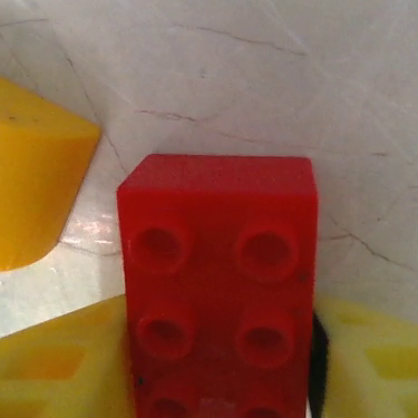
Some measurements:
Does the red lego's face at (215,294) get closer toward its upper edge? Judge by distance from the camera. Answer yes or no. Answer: yes
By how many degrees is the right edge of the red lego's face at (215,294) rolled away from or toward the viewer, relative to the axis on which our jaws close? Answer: toward by 4°
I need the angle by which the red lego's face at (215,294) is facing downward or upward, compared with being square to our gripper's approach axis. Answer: up by 11°
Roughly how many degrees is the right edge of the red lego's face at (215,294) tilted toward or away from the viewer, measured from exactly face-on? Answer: toward by 6°
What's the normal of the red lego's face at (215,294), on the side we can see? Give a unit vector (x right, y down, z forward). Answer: x=-0.10, y=0.38, z=-0.92
